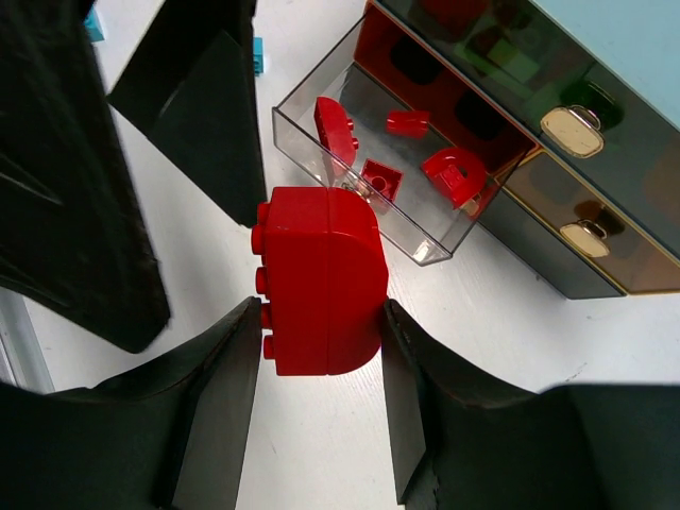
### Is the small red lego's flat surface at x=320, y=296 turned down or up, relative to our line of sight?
Down

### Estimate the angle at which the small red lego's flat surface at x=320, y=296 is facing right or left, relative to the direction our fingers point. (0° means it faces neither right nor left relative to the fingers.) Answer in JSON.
{"direction": "right", "degrees": 2}

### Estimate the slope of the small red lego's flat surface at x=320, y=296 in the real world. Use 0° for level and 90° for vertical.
40 degrees

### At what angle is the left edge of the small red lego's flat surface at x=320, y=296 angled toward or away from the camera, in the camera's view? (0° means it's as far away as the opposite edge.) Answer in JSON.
{"direction": "none", "degrees": 0}

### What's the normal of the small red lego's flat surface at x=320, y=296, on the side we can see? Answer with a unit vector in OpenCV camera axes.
x=0.04, y=0.51, z=-0.86

